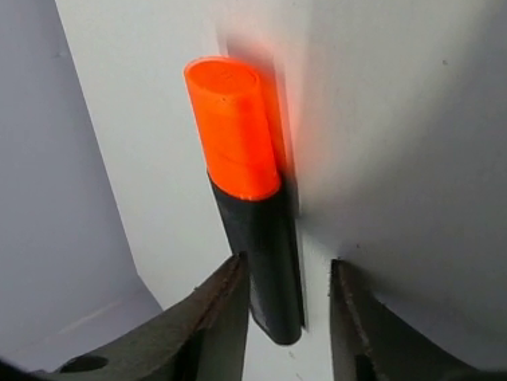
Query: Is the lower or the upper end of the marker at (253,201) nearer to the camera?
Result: upper
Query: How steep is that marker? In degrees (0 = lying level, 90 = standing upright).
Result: 3°
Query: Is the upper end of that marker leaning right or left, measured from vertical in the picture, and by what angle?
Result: left by 14°
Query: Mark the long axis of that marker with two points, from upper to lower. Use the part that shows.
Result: (216,55) and (289,344)
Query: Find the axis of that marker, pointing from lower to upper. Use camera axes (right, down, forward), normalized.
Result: (-0.19, -0.78, -0.60)
